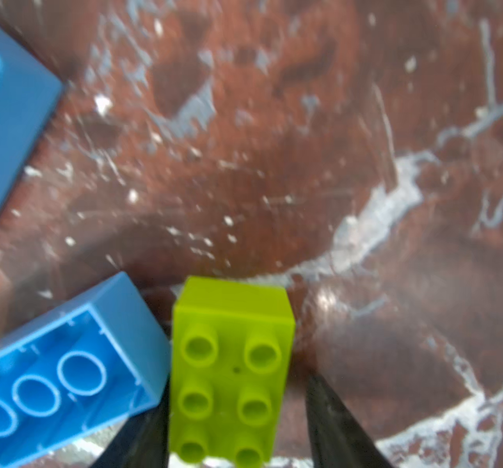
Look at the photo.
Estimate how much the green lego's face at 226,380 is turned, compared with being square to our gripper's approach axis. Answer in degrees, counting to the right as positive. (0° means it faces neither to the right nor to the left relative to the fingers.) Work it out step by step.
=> Normal (right, down, forward): (0.06, 0.18, -0.98)
Fingers: (-0.04, -0.44, 0.90)
Result: 1
